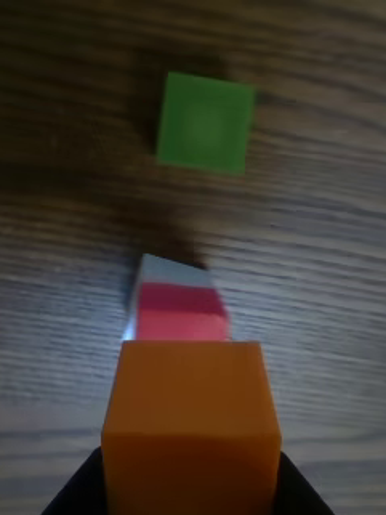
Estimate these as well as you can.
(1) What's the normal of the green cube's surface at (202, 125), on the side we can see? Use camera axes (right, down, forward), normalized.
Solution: [0.07, 0.18, -0.98]
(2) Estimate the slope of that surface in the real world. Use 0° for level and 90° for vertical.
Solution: 3 degrees
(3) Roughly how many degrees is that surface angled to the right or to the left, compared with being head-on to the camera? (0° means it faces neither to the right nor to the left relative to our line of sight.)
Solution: 5 degrees right
